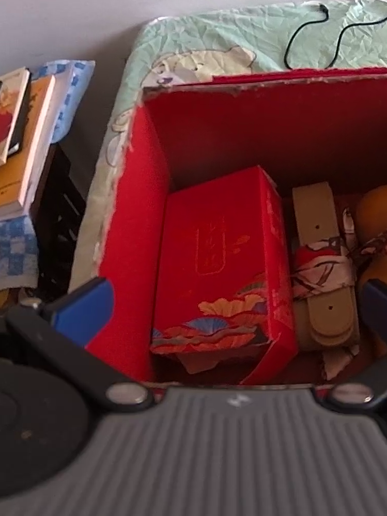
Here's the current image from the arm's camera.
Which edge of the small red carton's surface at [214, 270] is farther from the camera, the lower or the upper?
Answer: upper
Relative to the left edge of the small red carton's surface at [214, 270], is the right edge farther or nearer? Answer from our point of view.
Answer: nearer
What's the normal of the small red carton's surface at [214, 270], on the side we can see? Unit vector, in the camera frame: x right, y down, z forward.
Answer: x=-0.49, y=-0.39, z=-0.78
